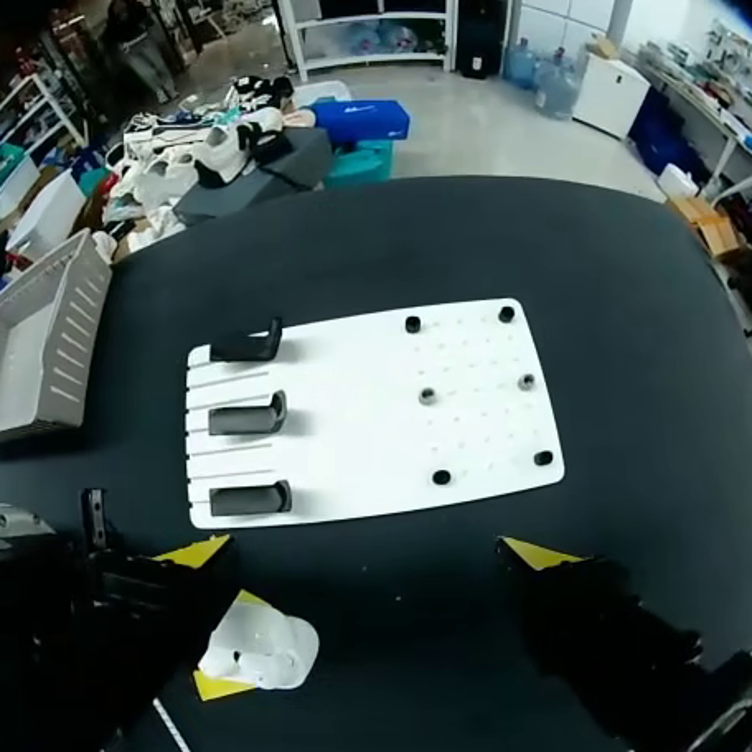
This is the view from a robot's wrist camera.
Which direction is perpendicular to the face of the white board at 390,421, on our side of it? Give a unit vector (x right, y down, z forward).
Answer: (-0.06, -0.34, -0.94)
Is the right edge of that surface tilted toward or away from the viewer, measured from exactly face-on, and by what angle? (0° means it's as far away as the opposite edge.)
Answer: 1 degree toward
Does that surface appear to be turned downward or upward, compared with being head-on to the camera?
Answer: up
